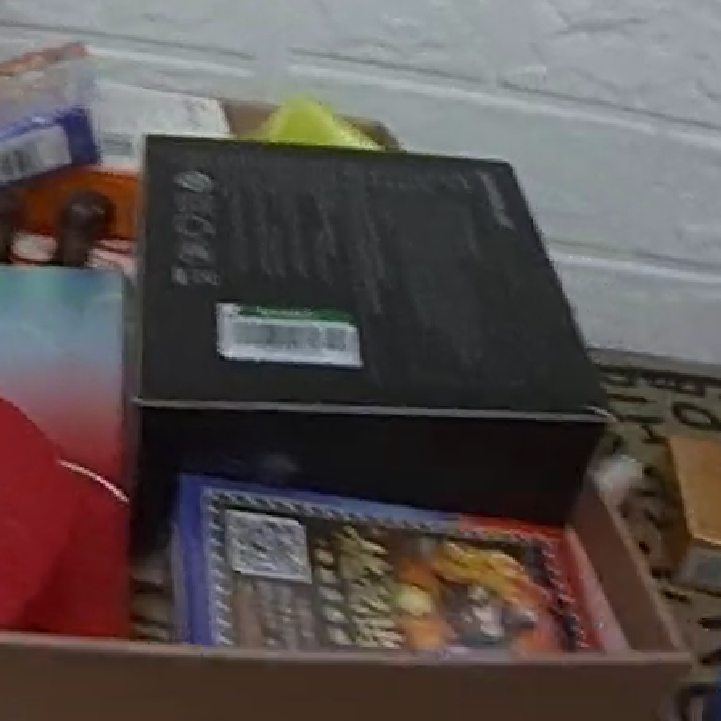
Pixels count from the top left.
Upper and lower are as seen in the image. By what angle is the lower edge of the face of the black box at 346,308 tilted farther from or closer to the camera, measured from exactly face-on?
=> 51 deg closer
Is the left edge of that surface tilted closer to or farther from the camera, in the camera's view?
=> Closer
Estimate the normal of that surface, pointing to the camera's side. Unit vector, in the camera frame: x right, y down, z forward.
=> (0.19, -0.73, -0.65)
